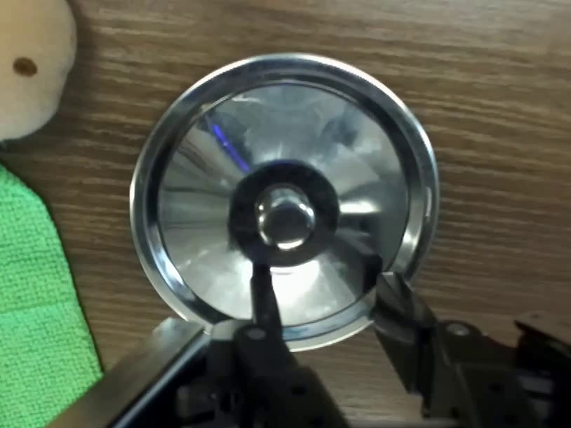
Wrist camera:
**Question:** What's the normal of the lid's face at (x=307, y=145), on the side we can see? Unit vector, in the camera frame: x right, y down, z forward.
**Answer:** x=0.06, y=0.23, z=-0.97

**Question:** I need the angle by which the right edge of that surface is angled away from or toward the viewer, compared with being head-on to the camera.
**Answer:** away from the viewer by 6°

